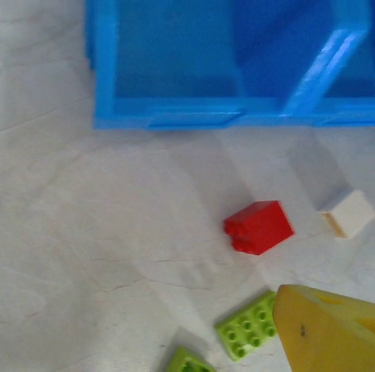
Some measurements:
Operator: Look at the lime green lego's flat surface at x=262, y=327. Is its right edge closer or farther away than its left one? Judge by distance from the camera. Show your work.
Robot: Normal (right, down, forward): [0.25, -0.24, -0.94]
Result: Farther away.
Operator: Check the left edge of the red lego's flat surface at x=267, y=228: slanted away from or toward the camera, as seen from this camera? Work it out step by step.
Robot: Normal (right, down, forward): [0.33, -0.11, -0.94]
Result: Toward the camera.
